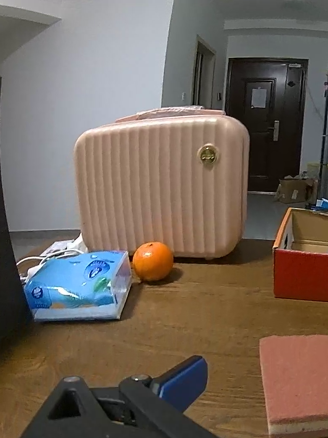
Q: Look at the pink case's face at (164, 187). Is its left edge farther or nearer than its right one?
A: Farther.
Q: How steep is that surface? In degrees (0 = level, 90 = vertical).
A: 89°.
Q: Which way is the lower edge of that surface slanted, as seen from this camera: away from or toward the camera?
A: Away from the camera.
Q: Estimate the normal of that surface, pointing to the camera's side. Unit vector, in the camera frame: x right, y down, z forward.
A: [-0.35, 0.27, -0.90]
